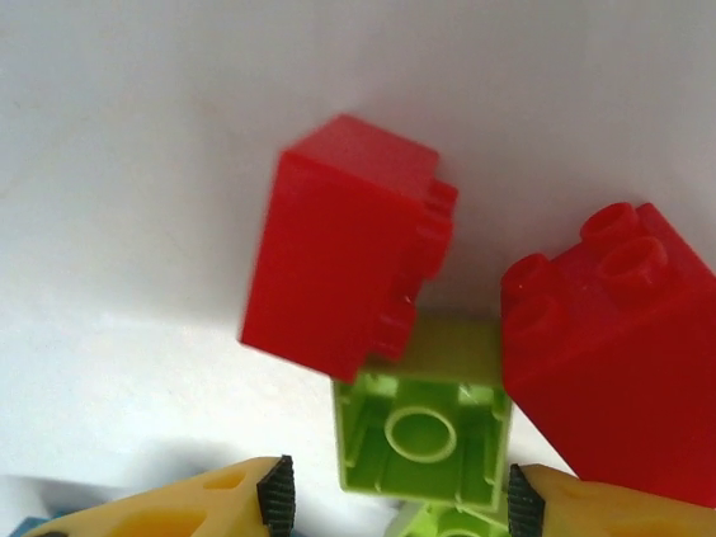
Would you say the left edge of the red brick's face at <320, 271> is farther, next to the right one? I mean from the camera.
yep

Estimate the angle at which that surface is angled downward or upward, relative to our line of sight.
downward by 26°

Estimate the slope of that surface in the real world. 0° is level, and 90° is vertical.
1°

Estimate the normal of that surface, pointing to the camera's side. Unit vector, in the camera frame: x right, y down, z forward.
(-0.21, 0.41, -0.89)

